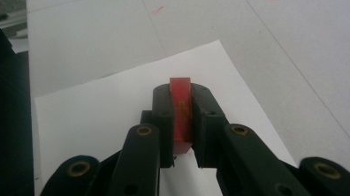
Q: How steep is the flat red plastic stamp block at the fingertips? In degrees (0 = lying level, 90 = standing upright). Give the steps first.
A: Ends: upper (181,77); lower (184,153)
Axis, lower to upper (right, down, forward): x=-0.02, y=-0.89, z=0.46
Up: x=0.04, y=-0.38, z=-0.92
Result: 5°
